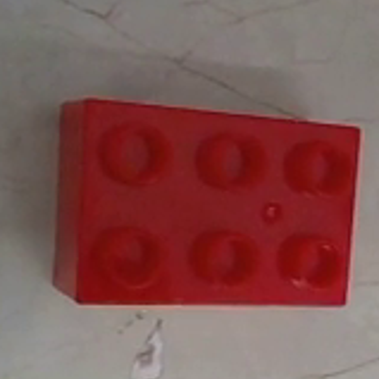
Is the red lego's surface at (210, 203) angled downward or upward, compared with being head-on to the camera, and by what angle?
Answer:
3 degrees down
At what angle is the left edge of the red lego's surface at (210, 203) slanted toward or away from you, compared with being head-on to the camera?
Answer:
19 degrees toward
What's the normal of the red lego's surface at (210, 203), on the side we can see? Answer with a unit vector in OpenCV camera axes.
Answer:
(0.31, 0.04, -0.95)
